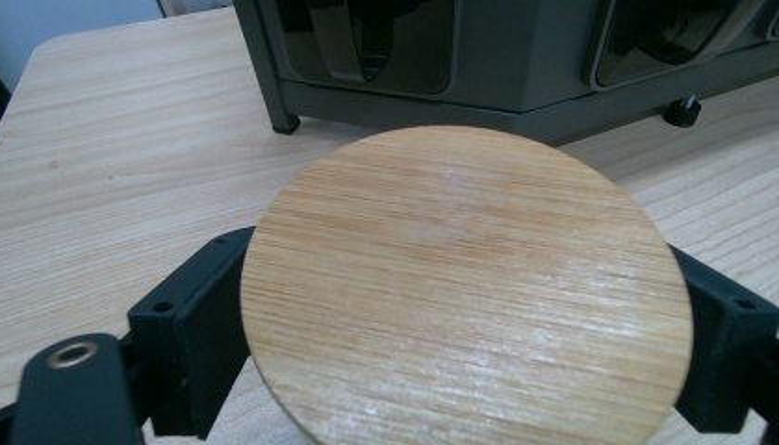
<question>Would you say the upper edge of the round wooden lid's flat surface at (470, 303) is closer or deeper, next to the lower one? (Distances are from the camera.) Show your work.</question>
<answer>Normal (right, down, forward): (-0.03, -0.60, -0.80)
Result: Deeper.</answer>
